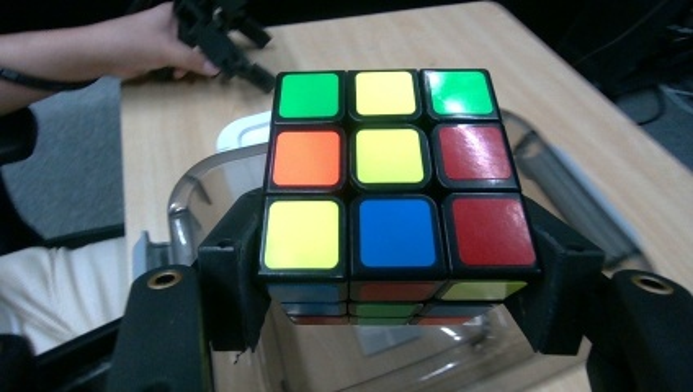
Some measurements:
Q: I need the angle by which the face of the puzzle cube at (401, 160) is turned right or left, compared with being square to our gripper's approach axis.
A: 2 degrees left
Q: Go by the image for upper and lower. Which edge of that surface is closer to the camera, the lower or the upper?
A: lower
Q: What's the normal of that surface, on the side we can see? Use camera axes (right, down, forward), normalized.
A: (-0.01, -0.44, -0.90)
